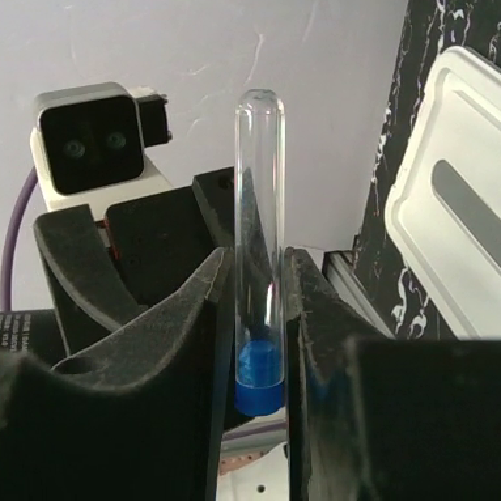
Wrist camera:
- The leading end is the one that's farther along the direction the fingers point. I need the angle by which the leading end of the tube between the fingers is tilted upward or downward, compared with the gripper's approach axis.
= 51° up
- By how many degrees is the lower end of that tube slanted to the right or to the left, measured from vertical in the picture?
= 2° left
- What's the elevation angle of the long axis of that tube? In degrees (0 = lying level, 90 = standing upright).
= 1°
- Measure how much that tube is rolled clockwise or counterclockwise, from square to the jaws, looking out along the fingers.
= 3° CW
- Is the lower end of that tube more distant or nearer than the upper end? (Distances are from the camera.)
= More distant
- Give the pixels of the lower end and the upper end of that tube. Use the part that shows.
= <253, 415> and <264, 90>
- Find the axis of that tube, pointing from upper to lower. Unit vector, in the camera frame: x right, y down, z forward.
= [-0.03, 0.96, 0.28]
